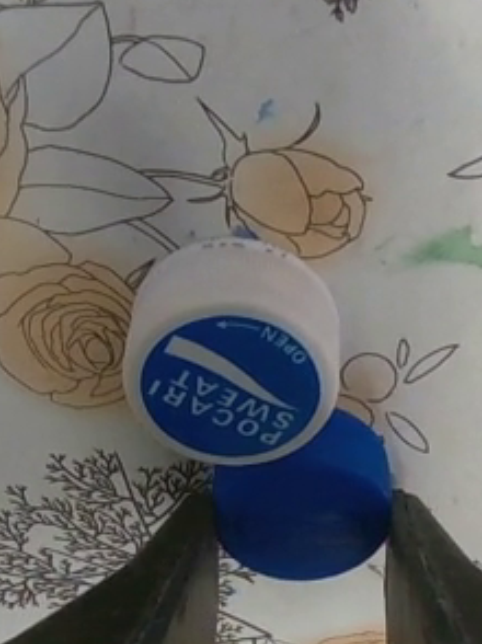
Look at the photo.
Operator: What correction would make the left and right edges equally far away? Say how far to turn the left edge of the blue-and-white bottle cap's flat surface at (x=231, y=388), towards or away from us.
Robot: turn it 4° towards us
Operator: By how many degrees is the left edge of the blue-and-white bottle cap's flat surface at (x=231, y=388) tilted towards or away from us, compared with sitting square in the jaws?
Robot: 1° towards
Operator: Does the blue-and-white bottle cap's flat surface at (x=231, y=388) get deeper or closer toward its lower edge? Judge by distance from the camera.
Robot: deeper
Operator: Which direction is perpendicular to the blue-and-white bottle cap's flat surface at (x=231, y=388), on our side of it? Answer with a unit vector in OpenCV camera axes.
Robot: x=-0.05, y=0.56, z=-0.83
